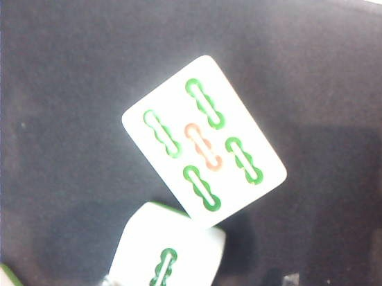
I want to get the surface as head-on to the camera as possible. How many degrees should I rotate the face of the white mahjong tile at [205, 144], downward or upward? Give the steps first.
Normal (right, down, forward): [-0.18, 0.15, -0.97]
Result: Turn it upward by 9 degrees.
